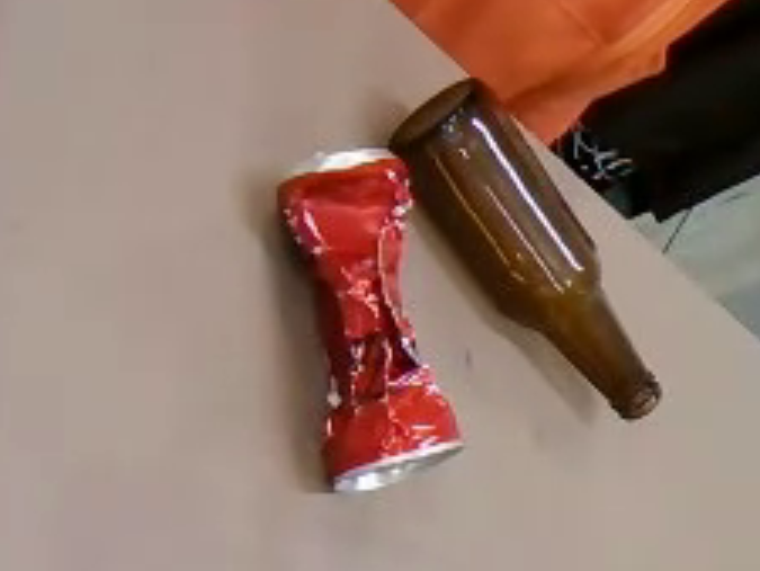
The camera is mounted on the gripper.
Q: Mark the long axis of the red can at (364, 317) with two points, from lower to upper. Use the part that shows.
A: (398, 481) and (338, 152)
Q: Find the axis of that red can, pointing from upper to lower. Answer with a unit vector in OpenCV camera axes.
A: [0.19, 0.90, -0.38]
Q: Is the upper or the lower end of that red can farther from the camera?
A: Upper.
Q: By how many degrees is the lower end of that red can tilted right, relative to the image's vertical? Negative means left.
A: 10
